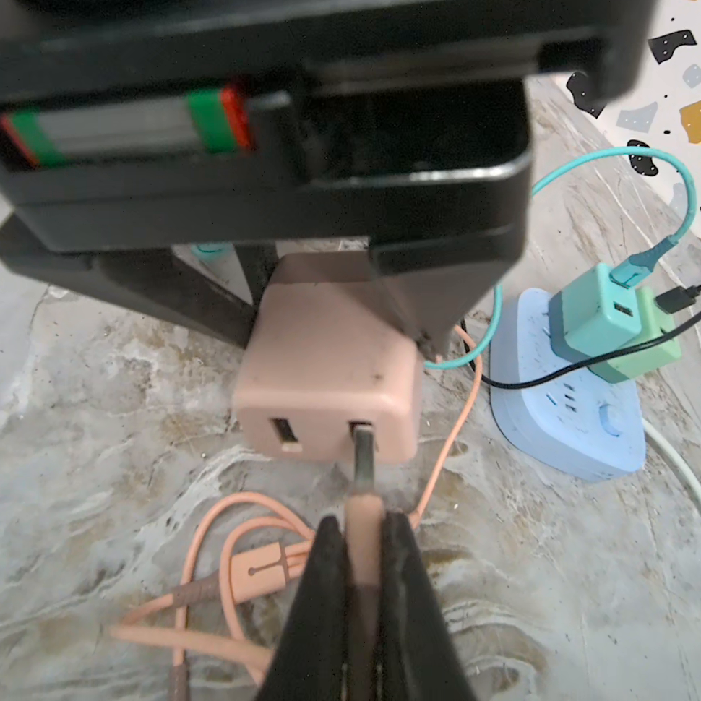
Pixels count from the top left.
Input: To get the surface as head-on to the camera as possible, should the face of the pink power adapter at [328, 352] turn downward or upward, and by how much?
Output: turn it 34 deg down
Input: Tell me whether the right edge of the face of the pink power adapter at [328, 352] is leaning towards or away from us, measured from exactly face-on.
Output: towards
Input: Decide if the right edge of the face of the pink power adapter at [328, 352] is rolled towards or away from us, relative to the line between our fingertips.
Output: towards
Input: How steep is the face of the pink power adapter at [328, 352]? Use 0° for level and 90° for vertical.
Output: 36 deg
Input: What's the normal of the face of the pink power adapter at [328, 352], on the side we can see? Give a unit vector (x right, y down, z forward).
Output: x=-0.18, y=-0.54, z=-0.82
